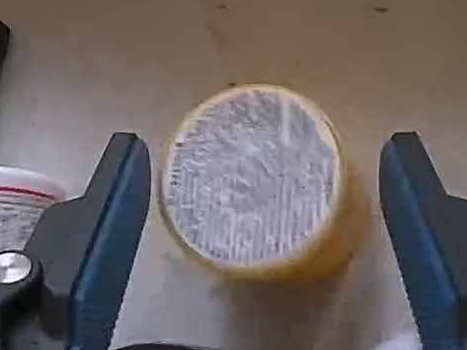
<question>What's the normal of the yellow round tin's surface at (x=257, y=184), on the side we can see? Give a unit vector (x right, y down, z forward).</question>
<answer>[-0.35, -0.21, -0.91]</answer>
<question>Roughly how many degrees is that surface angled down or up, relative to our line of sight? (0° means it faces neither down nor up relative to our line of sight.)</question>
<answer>12° up</answer>
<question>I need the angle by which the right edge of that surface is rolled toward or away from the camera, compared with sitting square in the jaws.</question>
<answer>18° toward</answer>
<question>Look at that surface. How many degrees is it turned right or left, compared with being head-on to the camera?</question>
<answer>19° left</answer>
